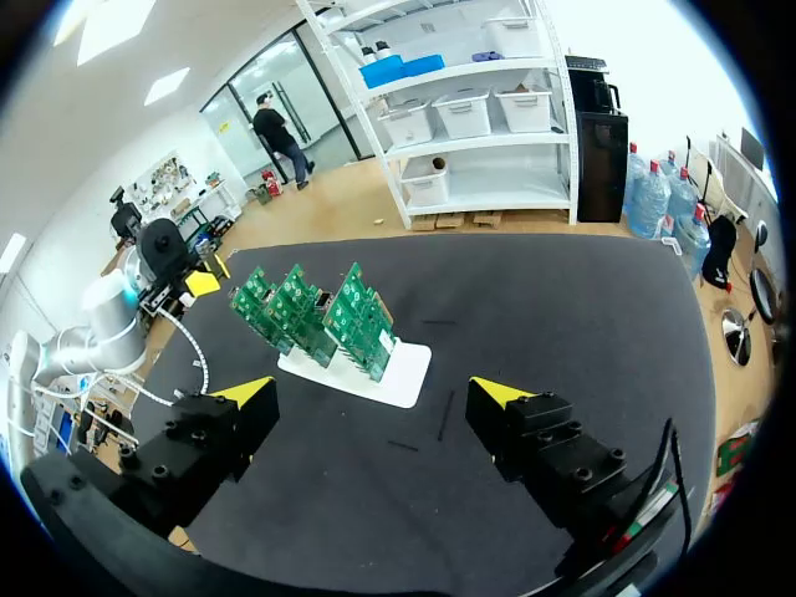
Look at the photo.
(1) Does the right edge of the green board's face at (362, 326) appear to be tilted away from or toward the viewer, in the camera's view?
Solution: away
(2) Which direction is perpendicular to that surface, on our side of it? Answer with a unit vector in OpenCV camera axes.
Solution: (0.90, 0.06, -0.43)
